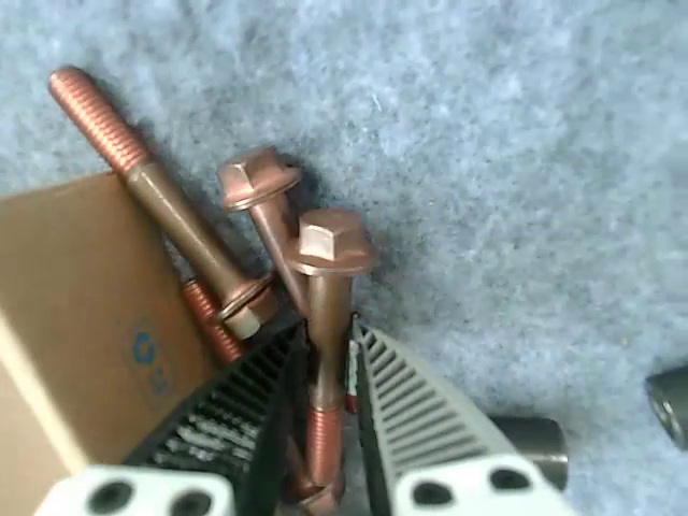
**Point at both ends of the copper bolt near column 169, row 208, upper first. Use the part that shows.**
column 57, row 69 and column 263, row 324

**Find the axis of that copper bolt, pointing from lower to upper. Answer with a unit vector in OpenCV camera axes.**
x=-0.60, y=-0.79, z=-0.12

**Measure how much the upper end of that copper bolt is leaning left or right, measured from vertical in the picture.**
39° left.

